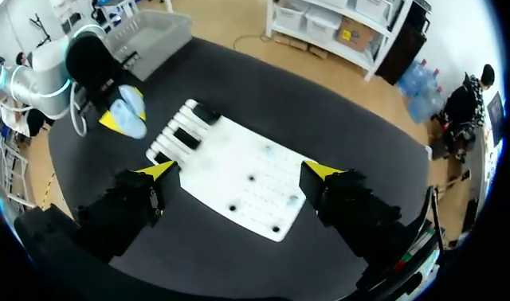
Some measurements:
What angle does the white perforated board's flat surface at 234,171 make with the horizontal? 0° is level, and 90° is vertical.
0 degrees.
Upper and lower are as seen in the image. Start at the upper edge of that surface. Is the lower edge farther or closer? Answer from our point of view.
Closer.
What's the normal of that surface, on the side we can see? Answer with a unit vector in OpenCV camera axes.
(0.03, -0.29, -0.96)
